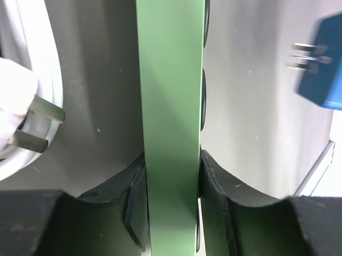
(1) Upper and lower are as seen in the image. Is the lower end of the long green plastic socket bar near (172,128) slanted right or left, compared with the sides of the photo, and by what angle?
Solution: 0 deg
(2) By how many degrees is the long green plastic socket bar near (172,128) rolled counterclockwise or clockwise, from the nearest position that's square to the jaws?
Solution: clockwise by 1 deg
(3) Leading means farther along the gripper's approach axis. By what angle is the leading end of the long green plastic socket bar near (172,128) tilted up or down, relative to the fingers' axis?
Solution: up by 60 deg
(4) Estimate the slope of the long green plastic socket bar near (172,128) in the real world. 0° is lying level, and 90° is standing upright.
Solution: 0 deg
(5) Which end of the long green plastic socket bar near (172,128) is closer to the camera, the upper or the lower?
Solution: the upper end
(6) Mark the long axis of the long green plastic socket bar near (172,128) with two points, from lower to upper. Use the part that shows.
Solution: (172,255) and (172,0)
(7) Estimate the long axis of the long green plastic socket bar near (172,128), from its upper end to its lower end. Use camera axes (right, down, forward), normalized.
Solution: x=0.00, y=0.94, z=0.33
